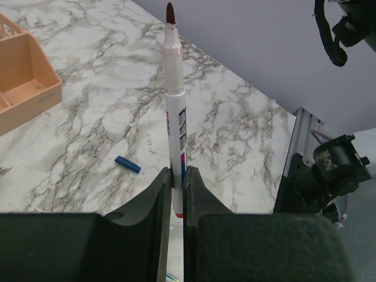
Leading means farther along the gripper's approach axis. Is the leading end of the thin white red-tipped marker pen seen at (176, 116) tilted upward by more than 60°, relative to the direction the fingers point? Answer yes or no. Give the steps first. Ends: upper (170, 2); lower (180, 218)
Axis, lower to upper (right, down, forward): [-0.01, -0.82, -0.57]
Fingers: [0.00, -0.76, 0.65]
Result: yes
